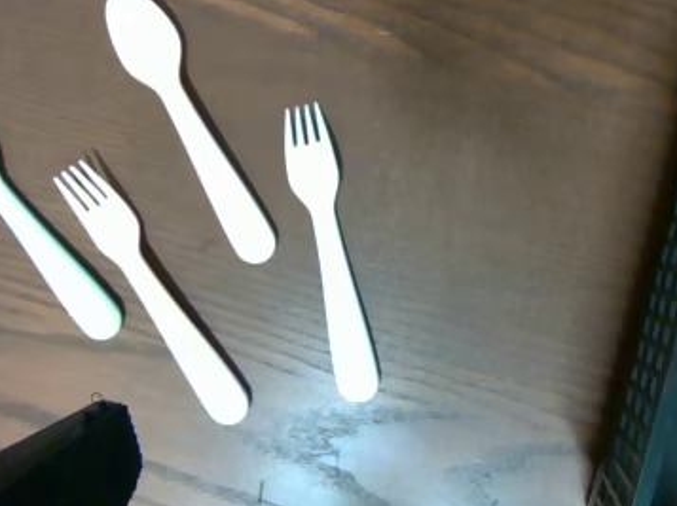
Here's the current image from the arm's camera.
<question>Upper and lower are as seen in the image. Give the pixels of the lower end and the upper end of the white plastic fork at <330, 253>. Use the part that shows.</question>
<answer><361, 401> and <300, 106></answer>
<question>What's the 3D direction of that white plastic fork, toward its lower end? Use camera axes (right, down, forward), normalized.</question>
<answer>x=0.20, y=0.98, z=0.06</answer>
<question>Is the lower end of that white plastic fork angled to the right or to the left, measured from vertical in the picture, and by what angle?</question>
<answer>Right by 12 degrees</answer>
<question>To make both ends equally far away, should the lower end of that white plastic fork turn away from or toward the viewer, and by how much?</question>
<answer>Turn it toward the viewer by 3 degrees</answer>
